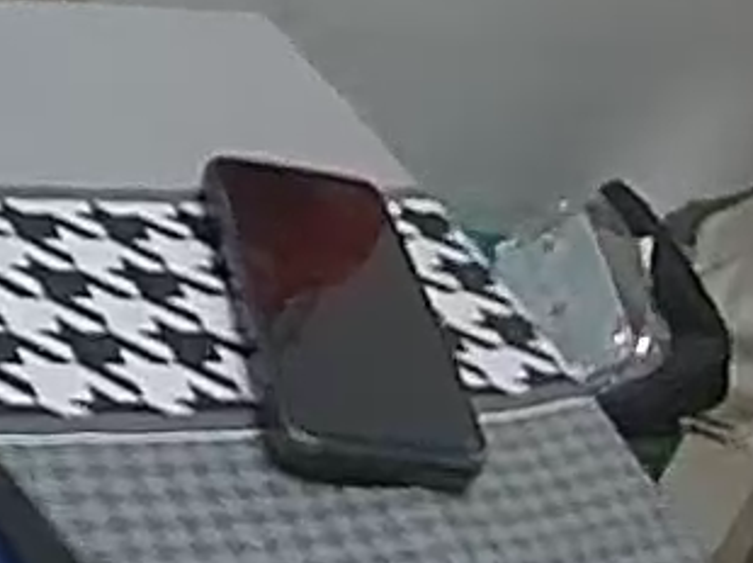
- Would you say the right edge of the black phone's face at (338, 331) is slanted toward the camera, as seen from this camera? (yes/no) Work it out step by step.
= Normal (right, down, forward): (0.35, -0.81, -0.47)
Result: No
